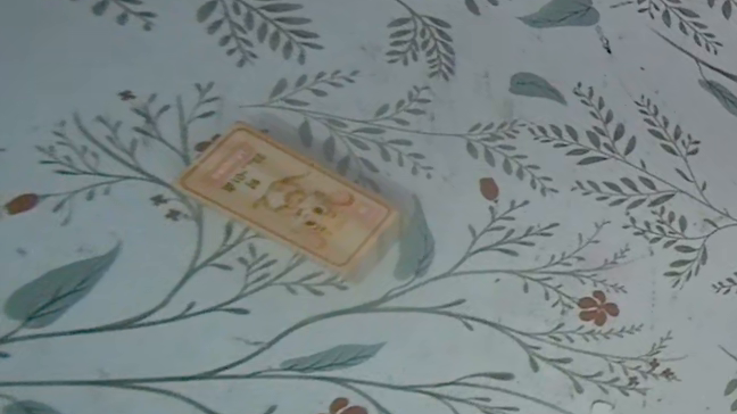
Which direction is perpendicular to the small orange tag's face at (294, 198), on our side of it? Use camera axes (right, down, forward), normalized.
x=-0.26, y=-0.33, z=-0.91
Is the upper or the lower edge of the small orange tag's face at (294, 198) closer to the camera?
lower
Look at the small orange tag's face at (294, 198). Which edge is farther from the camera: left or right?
left
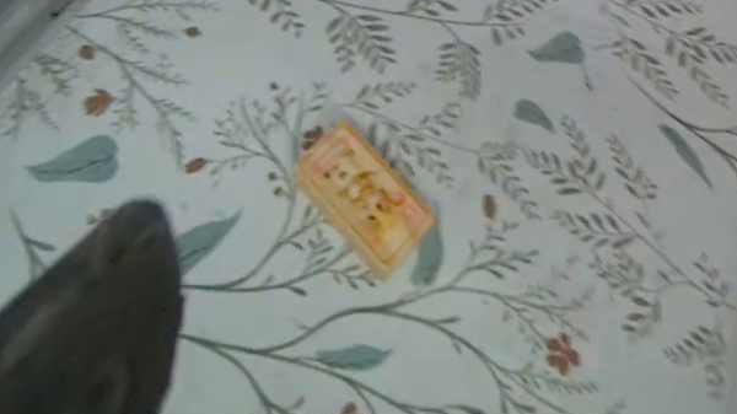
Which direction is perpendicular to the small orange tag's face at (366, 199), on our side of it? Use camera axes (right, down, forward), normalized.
x=0.08, y=-0.35, z=-0.93
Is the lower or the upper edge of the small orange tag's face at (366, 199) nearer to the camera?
lower
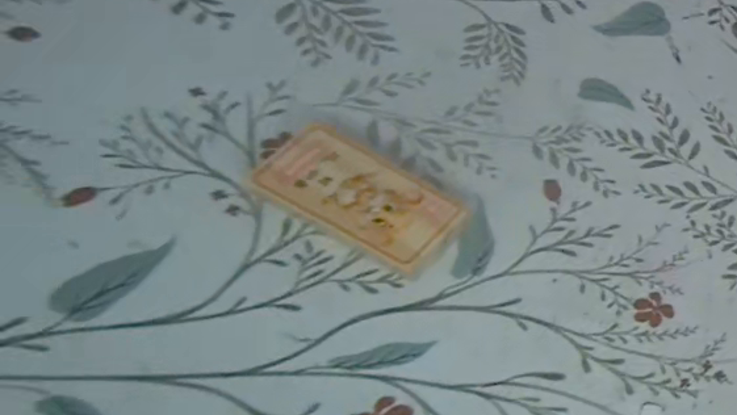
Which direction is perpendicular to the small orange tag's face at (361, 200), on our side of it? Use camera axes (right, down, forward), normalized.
x=-0.12, y=-0.37, z=-0.92
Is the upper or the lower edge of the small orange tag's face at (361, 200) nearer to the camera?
lower
